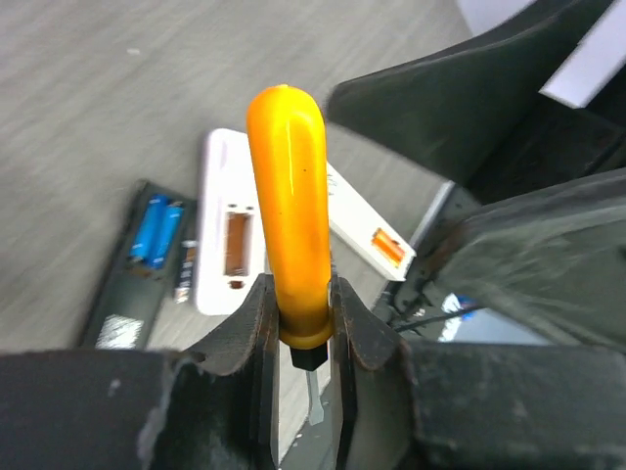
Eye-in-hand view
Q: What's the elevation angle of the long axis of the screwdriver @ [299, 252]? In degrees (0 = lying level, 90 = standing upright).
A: 27°
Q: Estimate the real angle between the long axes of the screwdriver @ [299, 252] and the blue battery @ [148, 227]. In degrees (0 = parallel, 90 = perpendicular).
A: 54°
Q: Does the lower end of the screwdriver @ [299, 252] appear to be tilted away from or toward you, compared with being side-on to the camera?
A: away
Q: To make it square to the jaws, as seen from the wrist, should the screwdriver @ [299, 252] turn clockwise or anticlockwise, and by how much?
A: turn it clockwise by 3°
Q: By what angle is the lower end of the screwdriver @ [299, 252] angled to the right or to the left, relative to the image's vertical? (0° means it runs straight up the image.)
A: right by 5°
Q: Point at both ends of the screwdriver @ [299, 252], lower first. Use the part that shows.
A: [314, 423] and [284, 85]
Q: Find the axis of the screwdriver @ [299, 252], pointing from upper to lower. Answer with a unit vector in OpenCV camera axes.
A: (0.05, 0.81, 0.58)
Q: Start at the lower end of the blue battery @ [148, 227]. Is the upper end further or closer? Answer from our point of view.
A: further
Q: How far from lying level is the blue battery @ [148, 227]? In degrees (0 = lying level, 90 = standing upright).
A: 3°
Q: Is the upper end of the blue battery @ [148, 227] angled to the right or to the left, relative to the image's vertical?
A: right
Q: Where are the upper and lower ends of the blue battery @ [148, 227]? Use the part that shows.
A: [161, 194] and [136, 260]
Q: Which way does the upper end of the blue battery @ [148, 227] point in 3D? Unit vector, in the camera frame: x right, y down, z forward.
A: (0.24, -0.93, 0.27)
